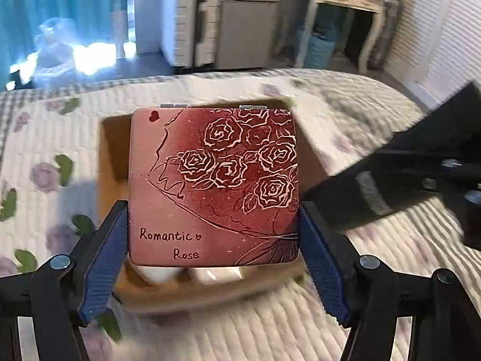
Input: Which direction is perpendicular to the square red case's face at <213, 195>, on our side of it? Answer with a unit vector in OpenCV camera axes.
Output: [0.17, -0.13, -0.98]
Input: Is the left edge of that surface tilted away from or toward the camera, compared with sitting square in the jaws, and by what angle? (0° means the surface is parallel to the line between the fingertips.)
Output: Toward by 4 degrees.
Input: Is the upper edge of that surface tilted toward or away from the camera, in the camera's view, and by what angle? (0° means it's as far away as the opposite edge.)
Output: Away by 4 degrees.
